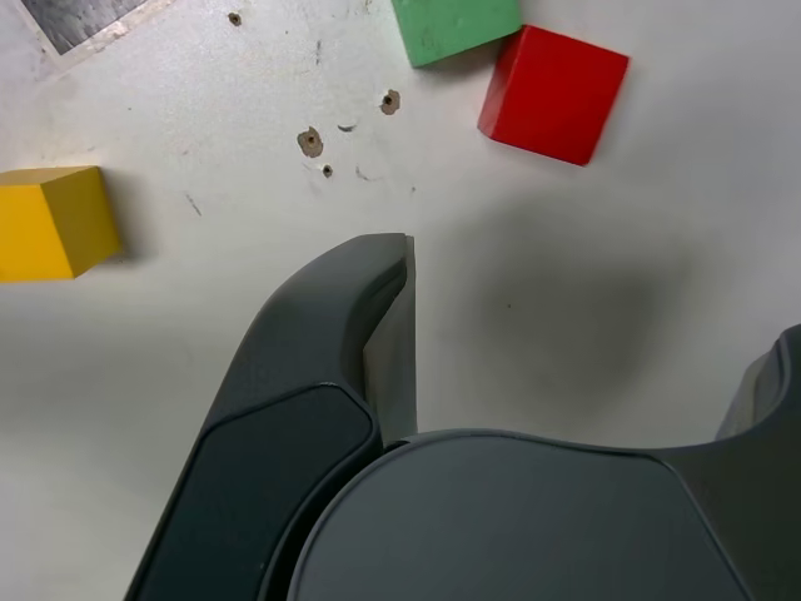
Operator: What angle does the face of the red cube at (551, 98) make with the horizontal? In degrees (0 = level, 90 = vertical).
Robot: 1 deg
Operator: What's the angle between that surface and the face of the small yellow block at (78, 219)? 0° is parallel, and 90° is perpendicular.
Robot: 89 deg
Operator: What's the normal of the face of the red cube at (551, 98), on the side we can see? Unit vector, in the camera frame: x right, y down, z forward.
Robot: [0.04, 0.43, -0.90]
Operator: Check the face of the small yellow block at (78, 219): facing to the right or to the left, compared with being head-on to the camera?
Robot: to the right
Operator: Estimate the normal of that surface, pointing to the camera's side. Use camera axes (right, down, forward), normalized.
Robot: [1.00, -0.07, 0.03]
